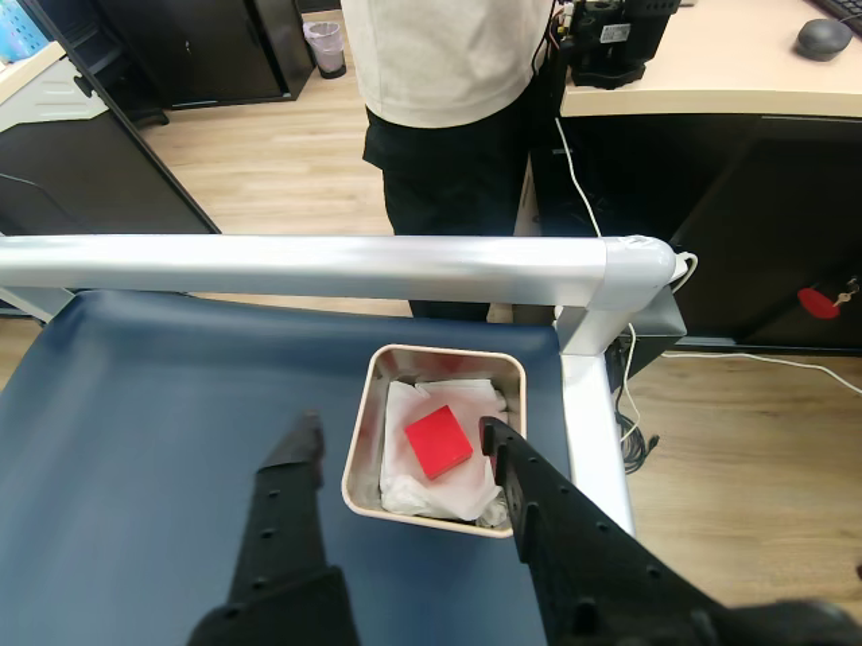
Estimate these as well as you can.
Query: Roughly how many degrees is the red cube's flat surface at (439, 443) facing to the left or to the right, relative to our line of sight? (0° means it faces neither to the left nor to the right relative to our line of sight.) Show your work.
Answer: Normal (right, down, forward): x=-0.02, y=-0.47, z=-0.88
Result: 0°
